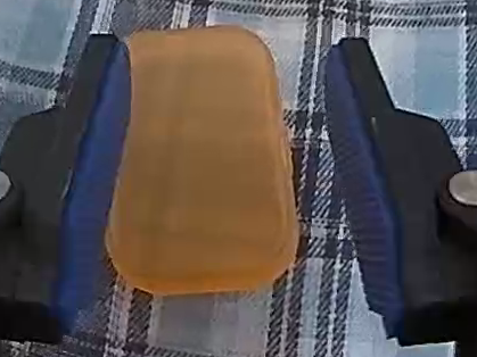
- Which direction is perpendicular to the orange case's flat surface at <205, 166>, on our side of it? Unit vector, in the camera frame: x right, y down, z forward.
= (-0.04, -0.22, -0.97)
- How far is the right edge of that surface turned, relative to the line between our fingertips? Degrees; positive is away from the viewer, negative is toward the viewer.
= -4
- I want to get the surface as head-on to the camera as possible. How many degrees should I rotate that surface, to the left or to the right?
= Turn it right by 5 deg
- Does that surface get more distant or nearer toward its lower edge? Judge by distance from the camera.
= Nearer
